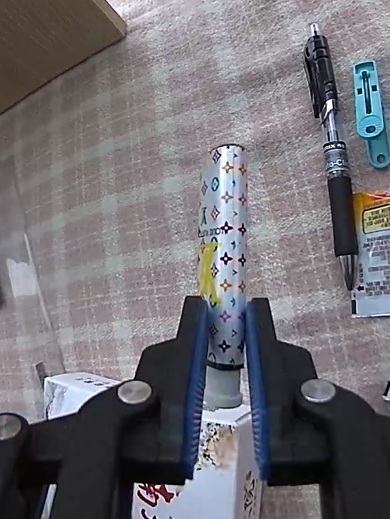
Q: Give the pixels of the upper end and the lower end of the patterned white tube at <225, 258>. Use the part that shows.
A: <225, 144> and <225, 371>
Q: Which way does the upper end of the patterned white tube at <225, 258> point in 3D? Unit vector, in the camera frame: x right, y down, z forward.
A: x=0.02, y=-0.99, z=0.13
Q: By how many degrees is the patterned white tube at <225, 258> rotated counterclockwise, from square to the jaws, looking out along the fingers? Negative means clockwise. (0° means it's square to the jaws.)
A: 0
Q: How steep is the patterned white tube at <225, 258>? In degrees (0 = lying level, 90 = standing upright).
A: 0°
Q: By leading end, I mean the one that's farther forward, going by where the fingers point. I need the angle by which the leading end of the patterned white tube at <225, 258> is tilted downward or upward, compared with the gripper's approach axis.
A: Up by 60°
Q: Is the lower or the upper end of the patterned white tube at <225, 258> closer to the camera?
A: Lower
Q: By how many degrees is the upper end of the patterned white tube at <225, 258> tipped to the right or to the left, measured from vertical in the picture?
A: 0°
